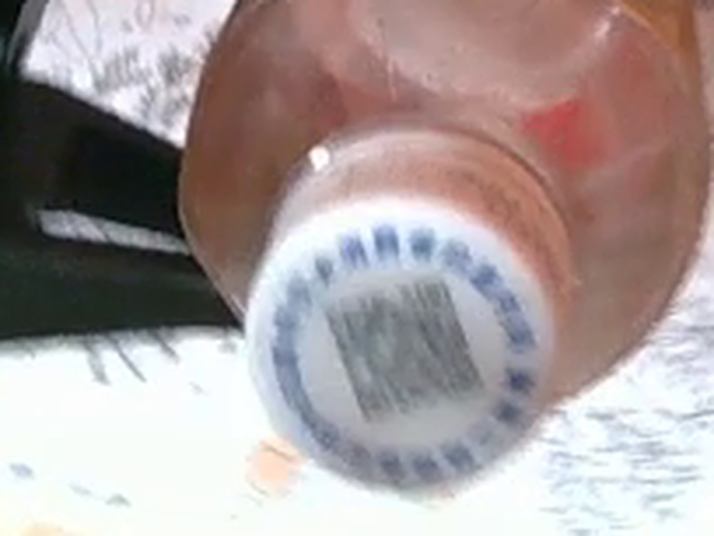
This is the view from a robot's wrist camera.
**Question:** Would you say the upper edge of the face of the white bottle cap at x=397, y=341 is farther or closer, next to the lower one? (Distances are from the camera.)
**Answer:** closer

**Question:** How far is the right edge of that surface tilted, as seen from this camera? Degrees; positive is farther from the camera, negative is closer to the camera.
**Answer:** -5

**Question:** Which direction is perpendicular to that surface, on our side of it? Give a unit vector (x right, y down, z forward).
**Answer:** [-0.11, 0.39, -0.92]

